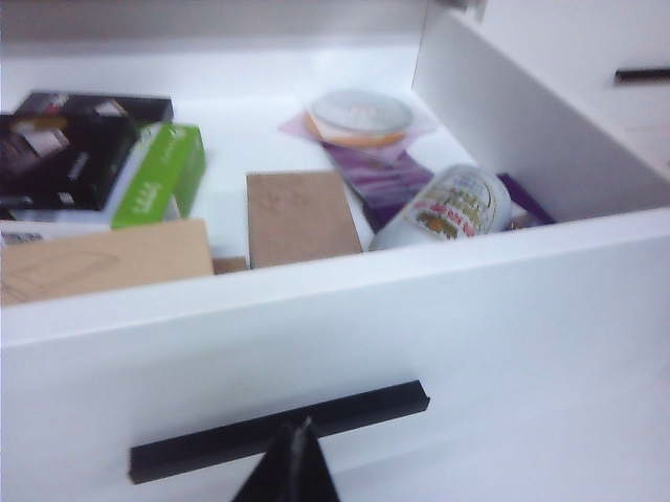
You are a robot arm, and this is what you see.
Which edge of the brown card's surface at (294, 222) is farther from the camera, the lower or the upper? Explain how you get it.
Normal (right, down, forward): x=0.06, y=-0.72, z=-0.69
Result: the upper edge
